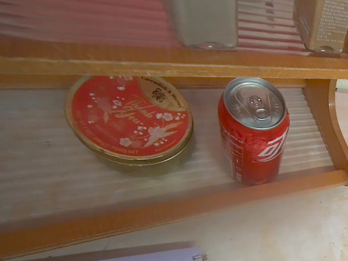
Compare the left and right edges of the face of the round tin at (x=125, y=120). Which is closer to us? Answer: The right edge
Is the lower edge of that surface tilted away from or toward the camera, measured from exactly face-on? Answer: Toward the camera
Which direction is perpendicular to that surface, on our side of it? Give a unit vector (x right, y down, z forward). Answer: [-0.10, -0.51, -0.86]
